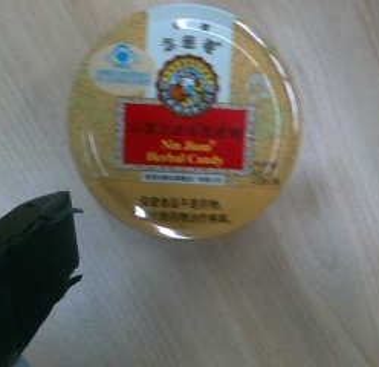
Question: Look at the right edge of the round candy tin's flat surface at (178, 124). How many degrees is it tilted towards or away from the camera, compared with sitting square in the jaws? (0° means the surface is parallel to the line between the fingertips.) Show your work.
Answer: Normal (right, down, forward): [-0.01, 0.12, -0.99]
Line between the fingertips: [1.00, 0.01, -0.06]
Result: away by 3°

